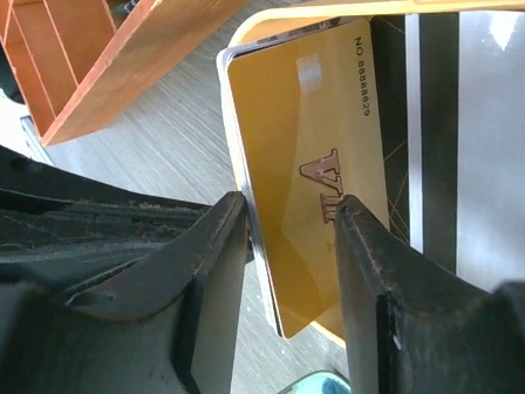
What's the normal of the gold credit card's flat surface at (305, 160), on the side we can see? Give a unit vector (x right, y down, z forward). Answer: [0.54, 0.29, -0.79]
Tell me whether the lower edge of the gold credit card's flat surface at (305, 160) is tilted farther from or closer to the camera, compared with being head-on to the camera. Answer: farther from the camera
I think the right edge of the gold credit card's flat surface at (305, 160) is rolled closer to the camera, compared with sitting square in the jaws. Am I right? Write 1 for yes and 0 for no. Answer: 0
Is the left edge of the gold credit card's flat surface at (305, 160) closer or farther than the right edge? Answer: closer
